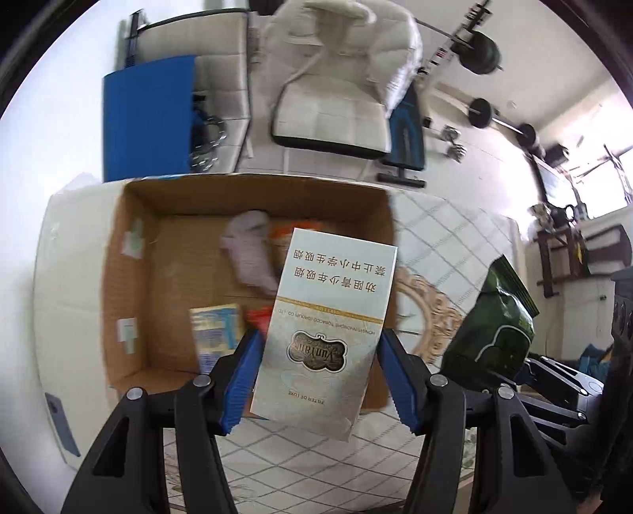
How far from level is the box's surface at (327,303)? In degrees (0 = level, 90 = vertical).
14°
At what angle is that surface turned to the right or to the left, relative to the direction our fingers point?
5° left
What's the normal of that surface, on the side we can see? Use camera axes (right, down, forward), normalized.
(-0.07, -0.16, -0.99)
